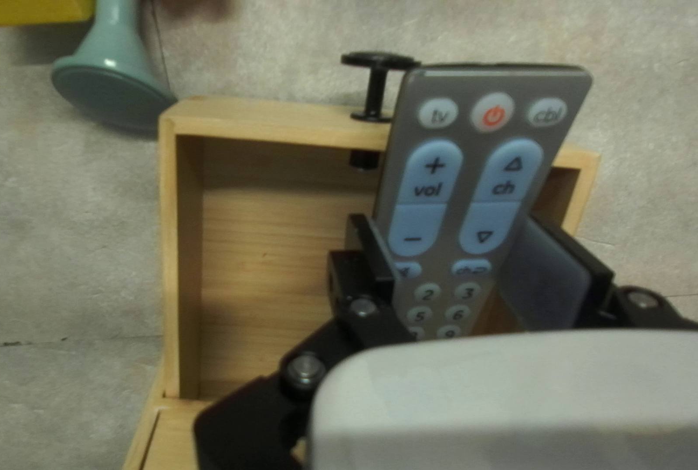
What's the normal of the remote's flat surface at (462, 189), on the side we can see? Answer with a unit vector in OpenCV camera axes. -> x=0.18, y=0.61, z=-0.77
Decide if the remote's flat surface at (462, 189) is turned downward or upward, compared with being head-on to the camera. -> downward
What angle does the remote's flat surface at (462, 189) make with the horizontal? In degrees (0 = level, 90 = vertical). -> 13°
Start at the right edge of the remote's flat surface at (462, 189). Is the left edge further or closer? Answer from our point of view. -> closer
